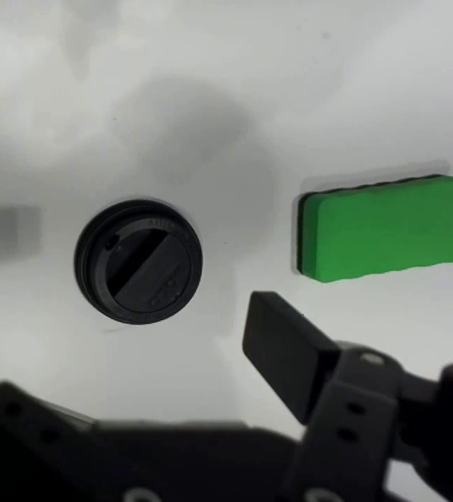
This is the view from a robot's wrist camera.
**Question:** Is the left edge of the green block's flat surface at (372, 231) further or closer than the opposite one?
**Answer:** Closer.

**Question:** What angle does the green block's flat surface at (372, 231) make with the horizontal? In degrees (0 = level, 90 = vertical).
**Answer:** 4 degrees.

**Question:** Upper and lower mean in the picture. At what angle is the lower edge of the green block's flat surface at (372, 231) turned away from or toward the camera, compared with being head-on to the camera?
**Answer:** Away by 12 degrees.

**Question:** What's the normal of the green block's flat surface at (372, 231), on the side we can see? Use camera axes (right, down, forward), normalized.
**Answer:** x=0.47, y=0.19, z=-0.86

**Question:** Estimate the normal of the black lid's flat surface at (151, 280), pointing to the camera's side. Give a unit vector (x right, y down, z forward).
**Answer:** x=0.50, y=0.23, z=-0.84

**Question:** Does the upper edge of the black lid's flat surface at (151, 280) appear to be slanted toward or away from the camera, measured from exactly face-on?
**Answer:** Toward.

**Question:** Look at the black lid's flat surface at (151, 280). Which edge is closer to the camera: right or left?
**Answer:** Left.

